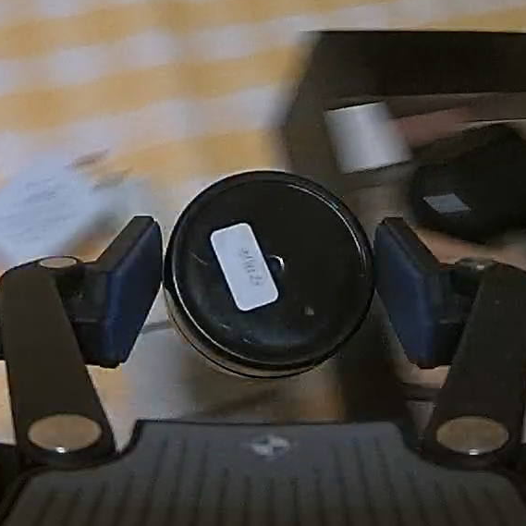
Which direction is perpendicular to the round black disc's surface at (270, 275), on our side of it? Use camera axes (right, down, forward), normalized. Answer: [-0.01, -0.19, -0.98]
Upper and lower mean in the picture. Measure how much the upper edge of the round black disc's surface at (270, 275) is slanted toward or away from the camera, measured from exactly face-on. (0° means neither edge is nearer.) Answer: away from the camera by 10°
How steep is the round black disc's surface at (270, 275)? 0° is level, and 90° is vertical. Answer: 17°
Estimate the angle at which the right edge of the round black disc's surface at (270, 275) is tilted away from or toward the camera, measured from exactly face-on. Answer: 0°
